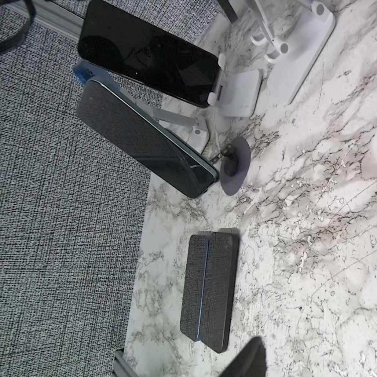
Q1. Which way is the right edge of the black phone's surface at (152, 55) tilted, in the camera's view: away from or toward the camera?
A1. toward

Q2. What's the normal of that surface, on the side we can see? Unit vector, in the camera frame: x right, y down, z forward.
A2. (-0.19, 0.04, -0.98)

